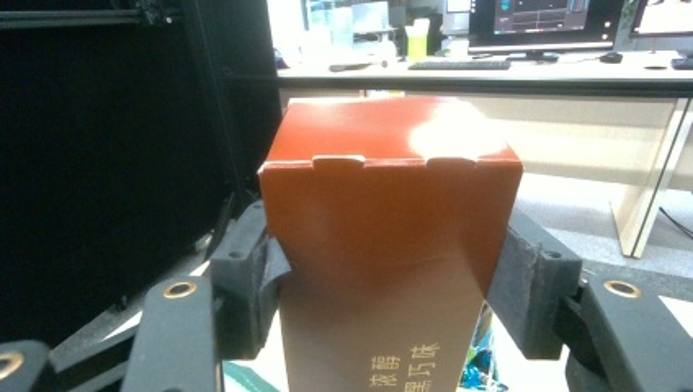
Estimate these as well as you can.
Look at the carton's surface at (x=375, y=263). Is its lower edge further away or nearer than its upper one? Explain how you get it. Normal (right, down, forward): [0.04, 0.48, -0.88]
Result: Further away
